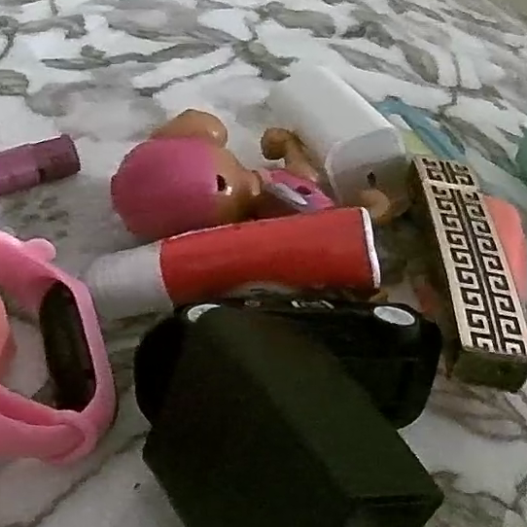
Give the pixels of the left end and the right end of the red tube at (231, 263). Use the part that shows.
(89, 296) and (375, 242)
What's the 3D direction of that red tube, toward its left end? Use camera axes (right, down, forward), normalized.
[-0.96, 0.19, 0.19]
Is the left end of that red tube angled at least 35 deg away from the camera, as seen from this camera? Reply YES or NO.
NO
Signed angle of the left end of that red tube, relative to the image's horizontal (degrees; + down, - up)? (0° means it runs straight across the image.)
11
